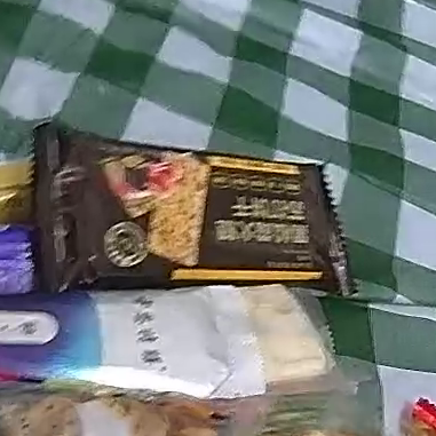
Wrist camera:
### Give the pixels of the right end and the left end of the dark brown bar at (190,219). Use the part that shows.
(355,230) and (25,210)

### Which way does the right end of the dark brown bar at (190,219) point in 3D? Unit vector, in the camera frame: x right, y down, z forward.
(0.85, 0.06, 0.53)

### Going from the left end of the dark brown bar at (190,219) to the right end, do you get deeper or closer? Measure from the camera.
Deeper.

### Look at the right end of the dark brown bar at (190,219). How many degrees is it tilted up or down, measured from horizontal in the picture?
Down by 3 degrees.

